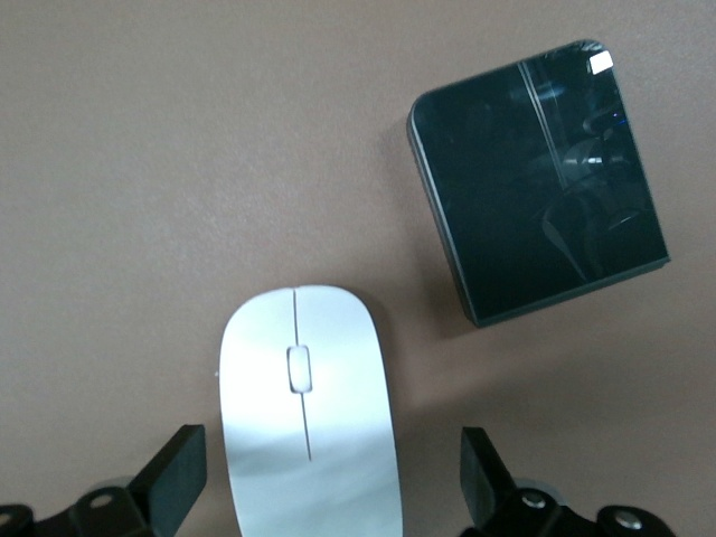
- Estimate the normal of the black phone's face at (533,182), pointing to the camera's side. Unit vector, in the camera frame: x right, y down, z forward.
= (0.00, 0.05, -1.00)
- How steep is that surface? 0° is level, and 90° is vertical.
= 1 deg.
